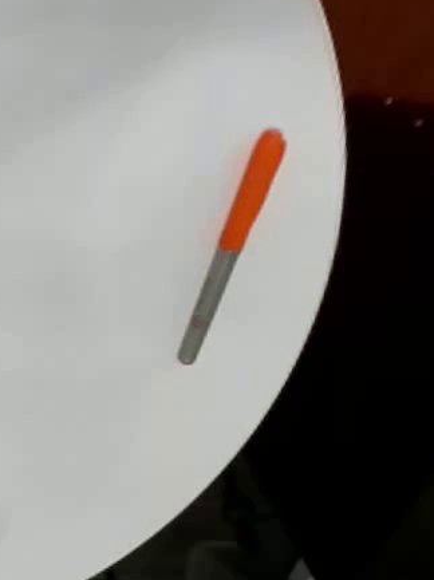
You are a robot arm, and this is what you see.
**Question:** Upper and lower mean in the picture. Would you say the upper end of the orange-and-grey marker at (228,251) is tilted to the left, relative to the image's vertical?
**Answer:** no

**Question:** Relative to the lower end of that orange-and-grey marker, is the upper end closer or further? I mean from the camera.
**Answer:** closer

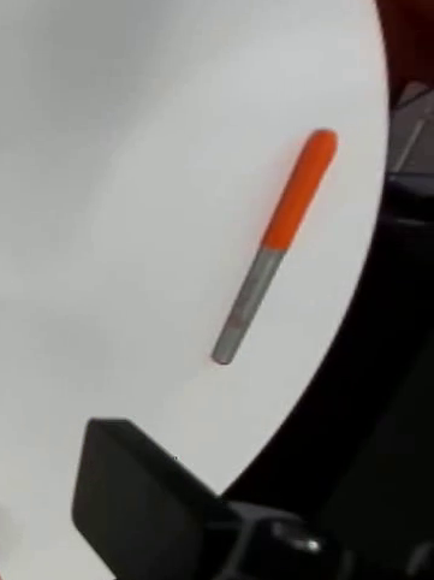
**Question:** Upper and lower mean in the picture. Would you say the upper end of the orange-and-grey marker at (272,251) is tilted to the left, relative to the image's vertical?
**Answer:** no

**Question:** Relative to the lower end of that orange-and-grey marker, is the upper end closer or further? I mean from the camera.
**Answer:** closer

